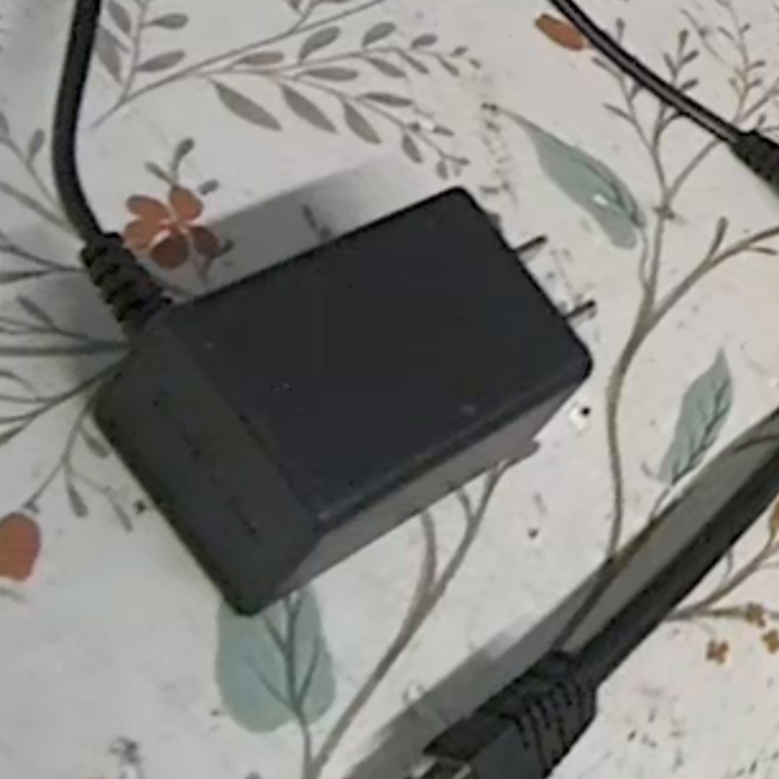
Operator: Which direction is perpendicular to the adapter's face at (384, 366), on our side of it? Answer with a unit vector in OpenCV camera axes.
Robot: (0.38, -0.48, -0.79)
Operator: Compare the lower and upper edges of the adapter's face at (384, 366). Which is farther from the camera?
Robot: upper
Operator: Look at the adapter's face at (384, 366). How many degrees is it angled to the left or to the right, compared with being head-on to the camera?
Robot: right by 26 degrees
